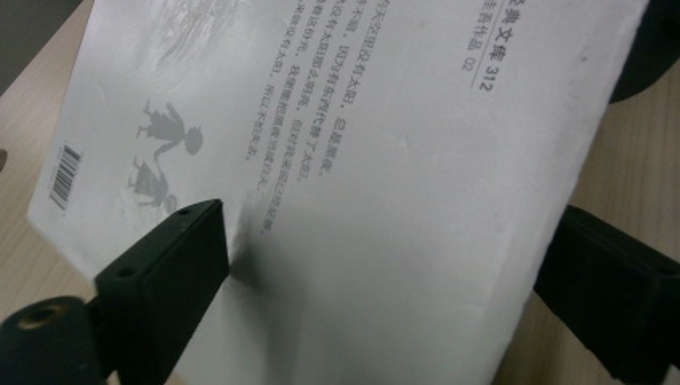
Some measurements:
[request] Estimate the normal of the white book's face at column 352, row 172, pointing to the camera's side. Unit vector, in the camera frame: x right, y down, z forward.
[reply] [-0.50, -0.11, -0.86]
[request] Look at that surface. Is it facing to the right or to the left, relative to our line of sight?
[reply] left
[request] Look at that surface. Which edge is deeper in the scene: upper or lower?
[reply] the upper edge
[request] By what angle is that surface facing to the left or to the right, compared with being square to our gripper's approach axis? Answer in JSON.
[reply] {"direction": "left", "degrees": 32}
